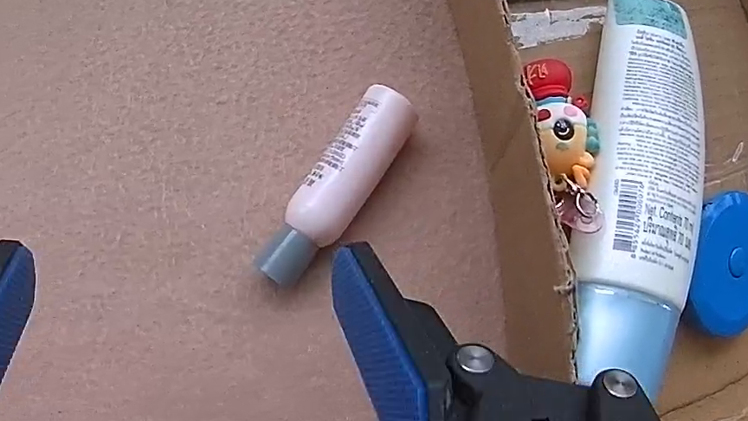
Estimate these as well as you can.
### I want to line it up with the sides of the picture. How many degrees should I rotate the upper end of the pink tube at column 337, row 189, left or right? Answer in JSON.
{"turn": "left", "degrees": 36}

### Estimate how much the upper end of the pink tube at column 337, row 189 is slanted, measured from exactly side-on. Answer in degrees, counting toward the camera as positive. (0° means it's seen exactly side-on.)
-5

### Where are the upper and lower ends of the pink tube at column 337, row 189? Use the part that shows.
column 402, row 94 and column 268, row 280

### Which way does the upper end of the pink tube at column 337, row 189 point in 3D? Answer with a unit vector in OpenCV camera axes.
(0.58, -0.81, 0.10)

